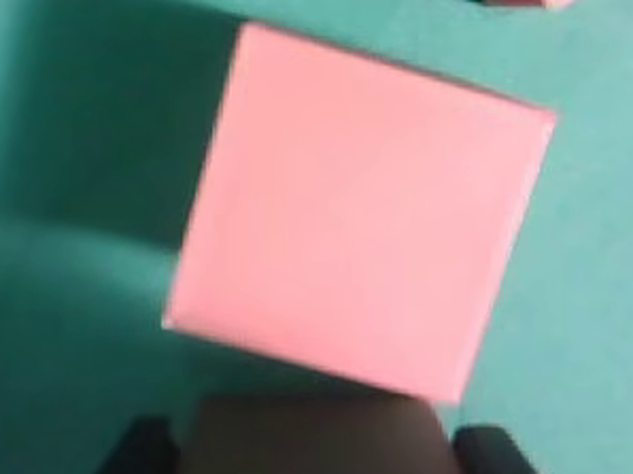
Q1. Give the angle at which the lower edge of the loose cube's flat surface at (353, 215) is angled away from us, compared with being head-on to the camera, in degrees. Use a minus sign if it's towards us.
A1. 11

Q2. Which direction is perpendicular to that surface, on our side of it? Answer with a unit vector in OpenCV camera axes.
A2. x=0.03, y=0.21, z=-0.98

